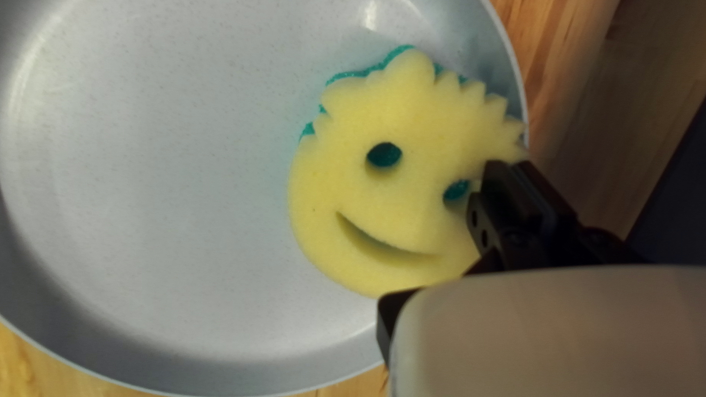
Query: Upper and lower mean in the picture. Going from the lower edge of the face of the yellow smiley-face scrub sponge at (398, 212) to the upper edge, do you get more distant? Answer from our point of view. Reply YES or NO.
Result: NO
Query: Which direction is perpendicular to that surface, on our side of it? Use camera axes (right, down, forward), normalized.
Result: x=0.02, y=0.35, z=-0.94
